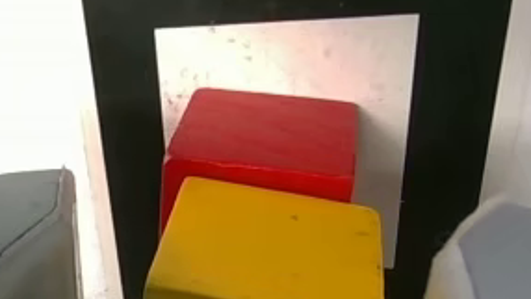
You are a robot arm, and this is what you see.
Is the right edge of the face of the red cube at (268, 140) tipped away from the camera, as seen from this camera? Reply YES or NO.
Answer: YES
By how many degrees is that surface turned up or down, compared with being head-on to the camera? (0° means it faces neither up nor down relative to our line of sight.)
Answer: 63 degrees up
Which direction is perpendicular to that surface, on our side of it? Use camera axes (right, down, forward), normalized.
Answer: x=0.10, y=-0.88, z=-0.46
